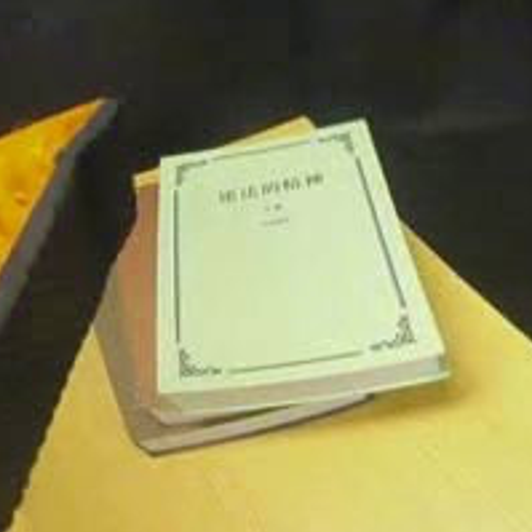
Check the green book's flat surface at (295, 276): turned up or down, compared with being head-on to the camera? up
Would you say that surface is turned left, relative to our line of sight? yes
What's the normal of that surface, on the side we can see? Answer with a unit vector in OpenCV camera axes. [-0.28, -0.55, -0.79]
